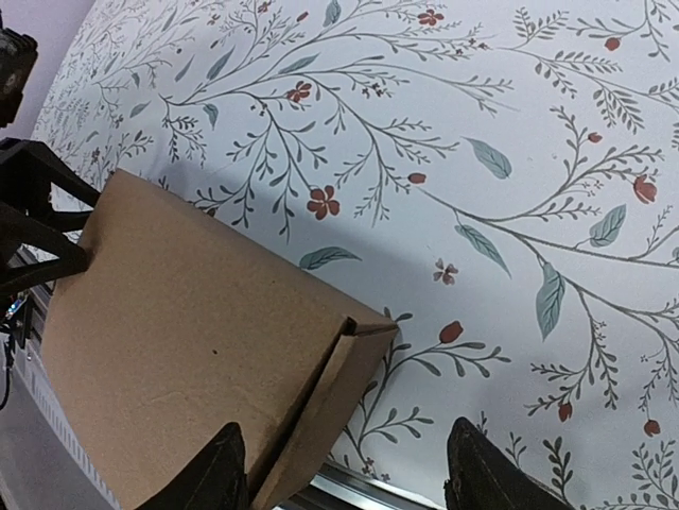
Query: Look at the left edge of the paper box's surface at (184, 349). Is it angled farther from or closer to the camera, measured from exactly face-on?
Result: Farther.
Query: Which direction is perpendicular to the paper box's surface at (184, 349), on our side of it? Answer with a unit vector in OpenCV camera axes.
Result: x=-0.36, y=-0.23, z=-0.90
